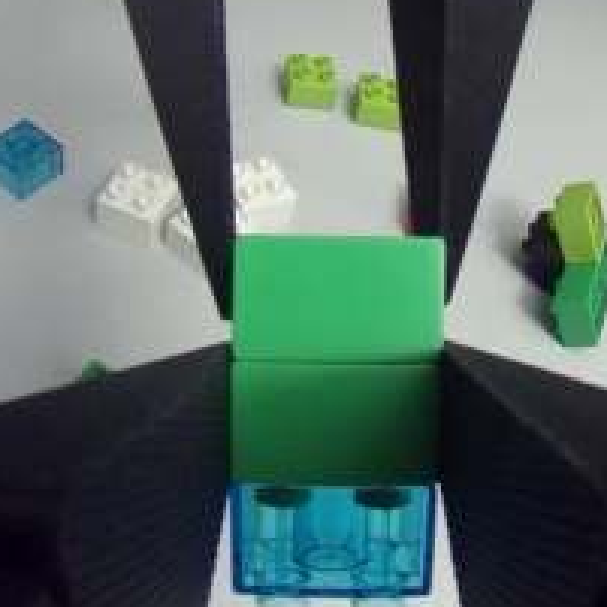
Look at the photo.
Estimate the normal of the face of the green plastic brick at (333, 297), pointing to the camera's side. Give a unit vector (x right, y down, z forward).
x=0.00, y=0.01, z=-1.00

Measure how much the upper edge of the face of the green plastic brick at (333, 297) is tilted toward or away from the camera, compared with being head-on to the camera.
0 deg

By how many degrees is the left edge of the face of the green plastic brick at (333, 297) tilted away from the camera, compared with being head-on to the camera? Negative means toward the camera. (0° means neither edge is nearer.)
-3

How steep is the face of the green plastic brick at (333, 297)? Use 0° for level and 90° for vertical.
39 deg

